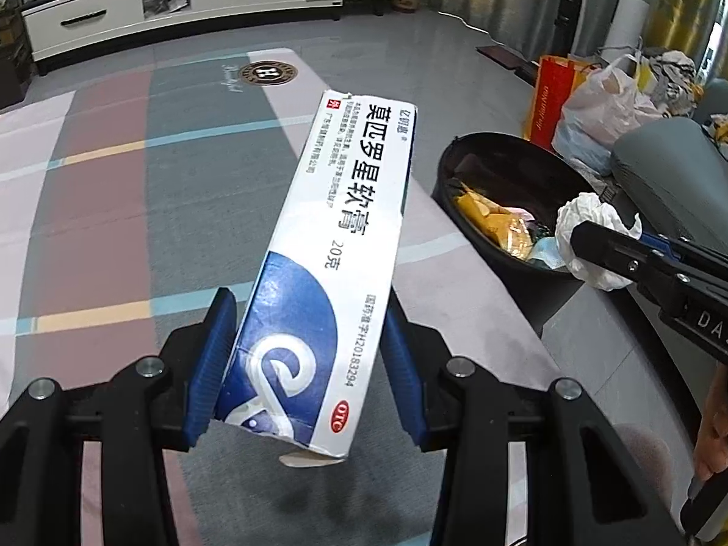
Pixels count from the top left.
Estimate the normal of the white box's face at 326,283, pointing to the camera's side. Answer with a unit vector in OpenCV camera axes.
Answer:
(0.07, -0.35, -0.93)
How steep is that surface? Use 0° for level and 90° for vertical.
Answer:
16°
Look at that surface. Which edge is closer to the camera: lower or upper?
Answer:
the lower edge
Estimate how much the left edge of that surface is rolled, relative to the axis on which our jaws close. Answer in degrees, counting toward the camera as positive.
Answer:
-5
